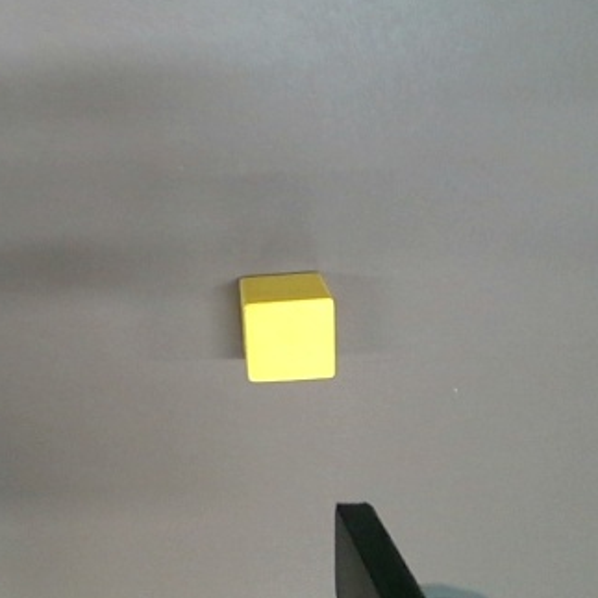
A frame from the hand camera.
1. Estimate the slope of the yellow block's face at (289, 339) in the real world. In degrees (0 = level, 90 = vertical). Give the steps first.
Normal (right, down, forward): x=0.09, y=0.30, z=-0.95
Up: x=0.12, y=0.34, z=-0.93
Result: 3 degrees
